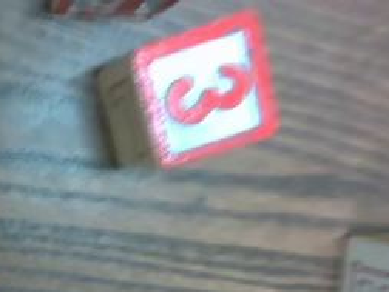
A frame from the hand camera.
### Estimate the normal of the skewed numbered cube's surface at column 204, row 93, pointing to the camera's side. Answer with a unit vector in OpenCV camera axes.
[0.43, 0.02, -0.90]

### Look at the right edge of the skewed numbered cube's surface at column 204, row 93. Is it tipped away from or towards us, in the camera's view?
Away

